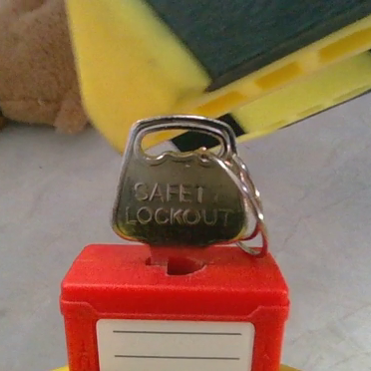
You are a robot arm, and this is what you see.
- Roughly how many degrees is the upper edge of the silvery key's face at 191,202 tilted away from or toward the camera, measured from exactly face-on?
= 7 deg away from the camera.
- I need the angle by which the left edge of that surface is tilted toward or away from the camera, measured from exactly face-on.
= 0 deg.
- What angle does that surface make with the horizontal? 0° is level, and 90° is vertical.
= 38 deg.
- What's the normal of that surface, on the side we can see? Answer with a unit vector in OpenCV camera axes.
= [-0.02, -0.17, -0.98]
